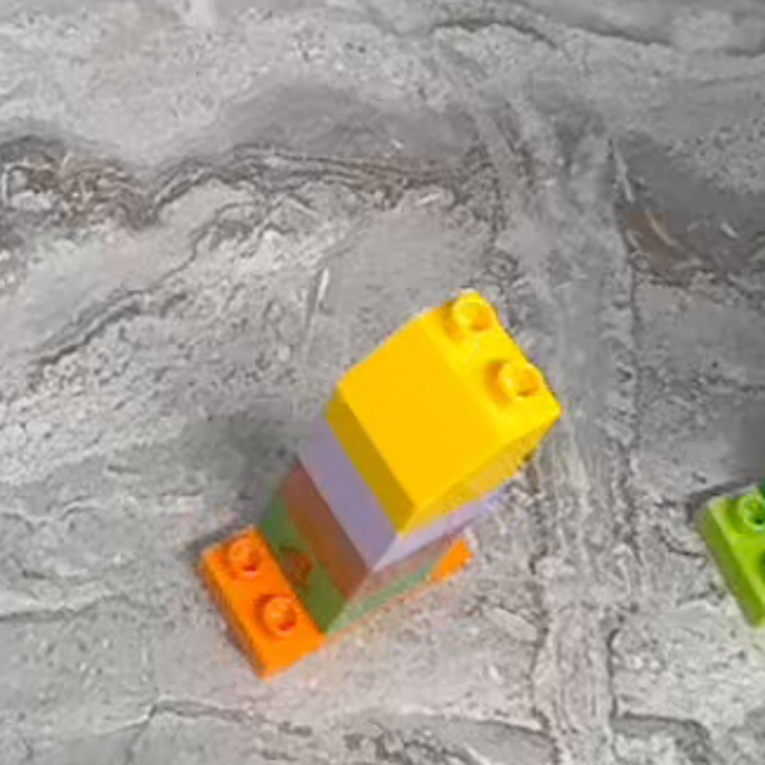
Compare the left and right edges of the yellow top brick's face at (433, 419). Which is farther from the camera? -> the left edge
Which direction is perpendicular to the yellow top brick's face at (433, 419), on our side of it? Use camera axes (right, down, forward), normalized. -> x=-0.24, y=-0.11, z=-0.96
